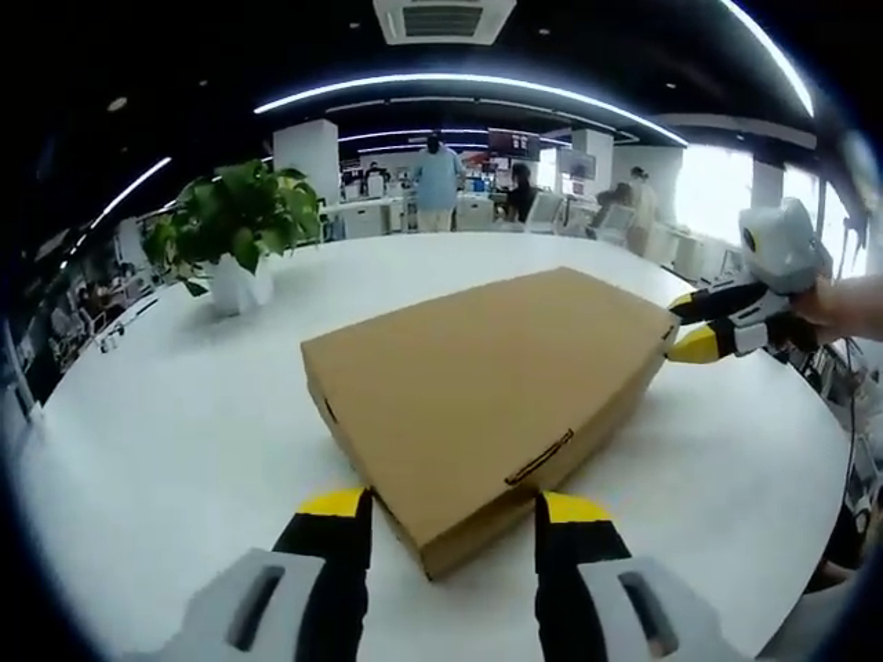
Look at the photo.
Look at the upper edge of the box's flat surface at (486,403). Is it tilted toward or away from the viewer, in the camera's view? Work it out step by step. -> Normal (right, down, forward): (0.01, -0.86, -0.52)
Result: Away
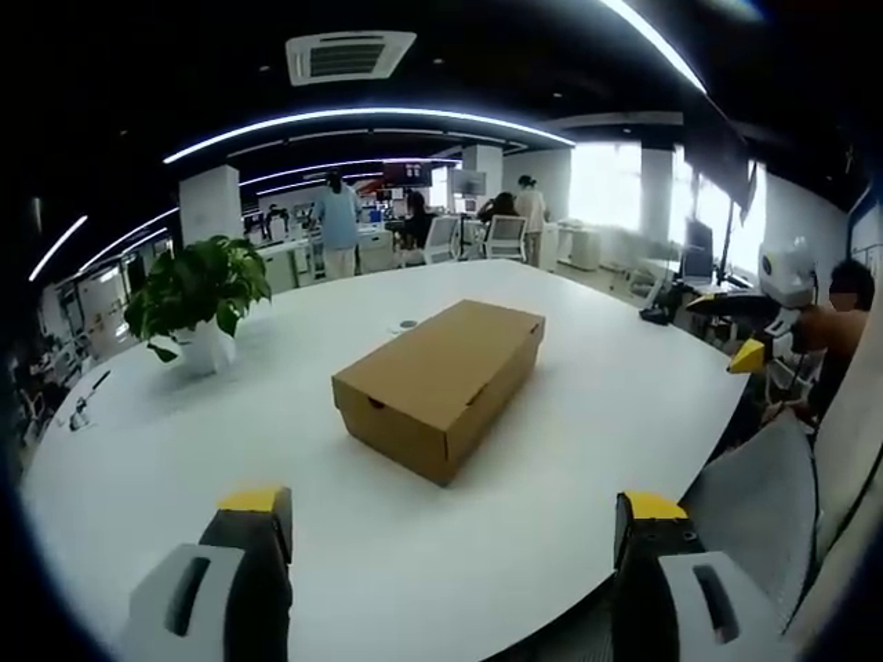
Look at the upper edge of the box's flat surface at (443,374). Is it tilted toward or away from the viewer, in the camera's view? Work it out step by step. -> Normal (right, down, forward): (-0.03, -0.91, -0.42)
Result: Away
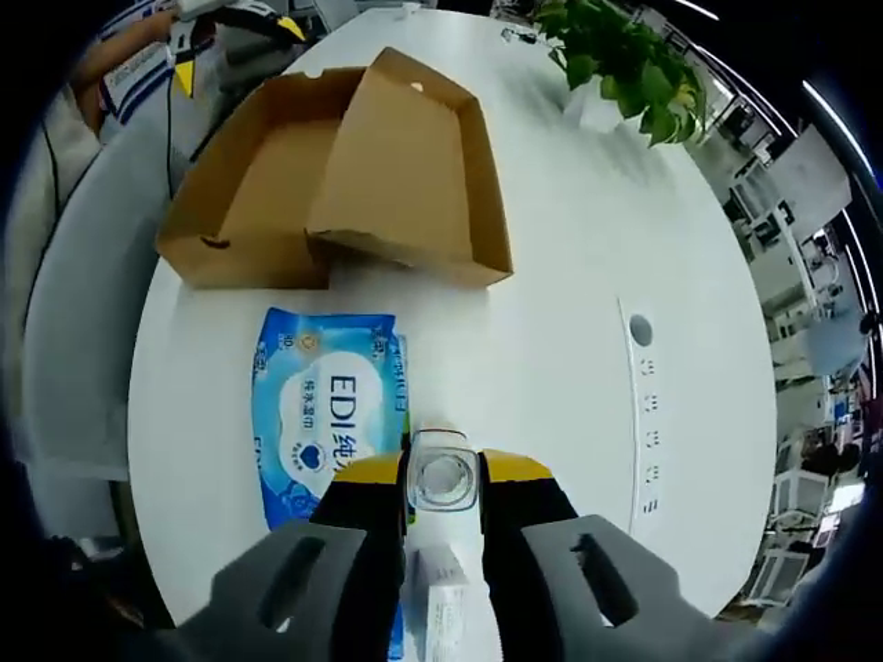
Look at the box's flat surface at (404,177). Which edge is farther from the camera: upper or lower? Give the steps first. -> Normal (right, down, forward): (0.63, -0.24, -0.74)
Result: Upper
